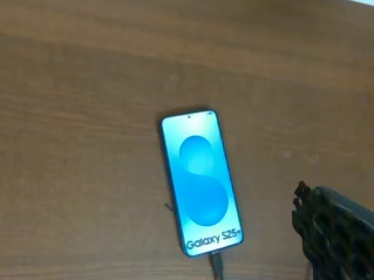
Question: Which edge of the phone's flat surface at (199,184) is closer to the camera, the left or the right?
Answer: left

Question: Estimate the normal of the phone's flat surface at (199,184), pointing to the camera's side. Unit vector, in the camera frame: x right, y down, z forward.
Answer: [0.37, -0.08, -0.92]

